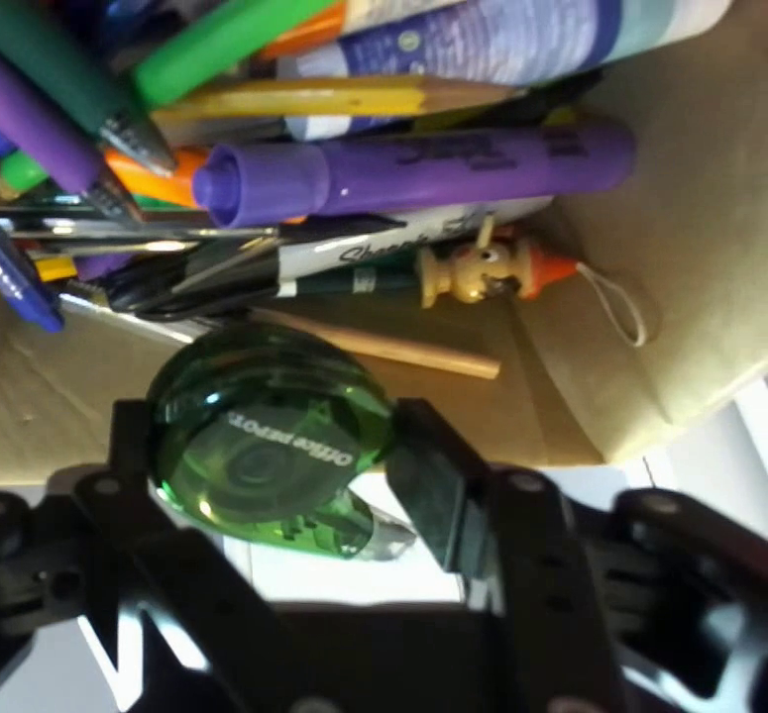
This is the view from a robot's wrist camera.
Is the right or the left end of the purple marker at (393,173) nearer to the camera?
left
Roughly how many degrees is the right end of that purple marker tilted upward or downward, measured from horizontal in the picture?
4 degrees up
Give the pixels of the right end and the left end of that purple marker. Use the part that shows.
(634,155) and (193,189)
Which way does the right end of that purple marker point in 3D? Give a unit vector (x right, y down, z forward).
(0.80, -0.14, 0.58)
